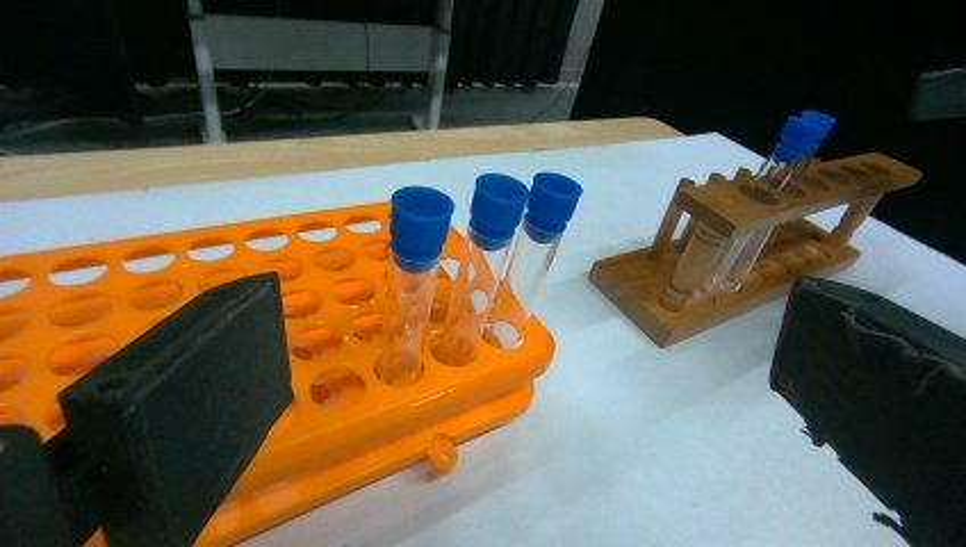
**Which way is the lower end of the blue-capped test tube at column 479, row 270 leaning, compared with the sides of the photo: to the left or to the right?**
left

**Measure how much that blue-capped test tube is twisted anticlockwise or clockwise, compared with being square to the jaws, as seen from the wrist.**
clockwise by 13°

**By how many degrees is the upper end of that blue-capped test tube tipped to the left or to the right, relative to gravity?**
right by 2°

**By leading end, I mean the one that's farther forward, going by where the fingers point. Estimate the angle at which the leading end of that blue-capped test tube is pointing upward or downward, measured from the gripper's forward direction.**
down by 65°

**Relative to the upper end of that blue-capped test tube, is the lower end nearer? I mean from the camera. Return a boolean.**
false

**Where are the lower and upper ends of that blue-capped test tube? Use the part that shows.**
column 452, row 365 and column 506, row 175

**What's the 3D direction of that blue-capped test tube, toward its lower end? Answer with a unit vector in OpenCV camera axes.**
[-0.21, 0.72, 0.66]

